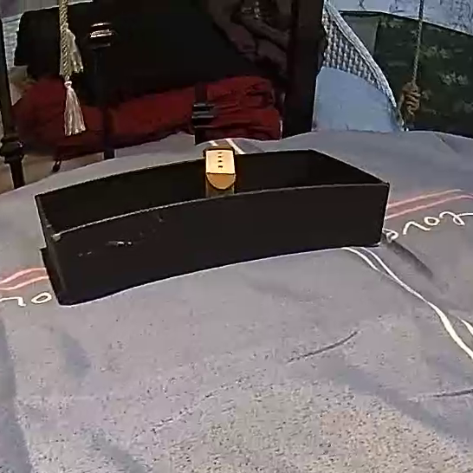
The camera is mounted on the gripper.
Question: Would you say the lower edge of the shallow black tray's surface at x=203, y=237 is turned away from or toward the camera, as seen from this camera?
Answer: Away.

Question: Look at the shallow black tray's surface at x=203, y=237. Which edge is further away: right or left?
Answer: Right.

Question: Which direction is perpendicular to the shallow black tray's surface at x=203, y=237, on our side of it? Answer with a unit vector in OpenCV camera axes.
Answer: (0.40, 0.30, -0.87)

